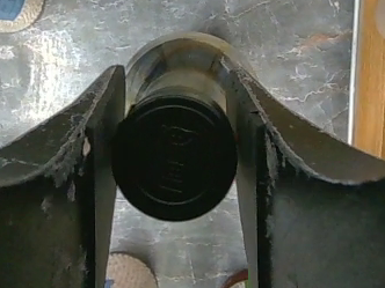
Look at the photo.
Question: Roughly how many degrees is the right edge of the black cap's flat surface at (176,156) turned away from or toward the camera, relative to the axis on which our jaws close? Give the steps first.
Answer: Normal (right, down, forward): x=-0.06, y=0.28, z=-0.96
Line between the fingertips: x=1.00, y=-0.01, z=0.03
Result: toward by 6 degrees

